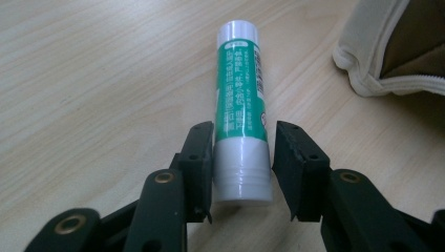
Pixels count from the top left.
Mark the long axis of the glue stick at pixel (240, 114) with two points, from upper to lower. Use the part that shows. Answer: (236, 20) and (244, 205)
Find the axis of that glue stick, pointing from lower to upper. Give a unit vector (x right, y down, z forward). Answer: [-0.01, -0.90, 0.44]
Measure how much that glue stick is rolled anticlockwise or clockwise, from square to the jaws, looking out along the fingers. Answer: 0°.
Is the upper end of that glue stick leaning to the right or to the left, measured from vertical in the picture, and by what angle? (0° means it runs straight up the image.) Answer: Left by 3°.
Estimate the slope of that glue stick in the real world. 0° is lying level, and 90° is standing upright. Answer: 2°.
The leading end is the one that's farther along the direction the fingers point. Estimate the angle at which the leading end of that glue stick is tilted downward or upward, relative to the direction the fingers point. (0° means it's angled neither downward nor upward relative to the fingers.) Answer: Up by 46°.
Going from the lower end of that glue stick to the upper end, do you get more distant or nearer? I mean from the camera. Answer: More distant.
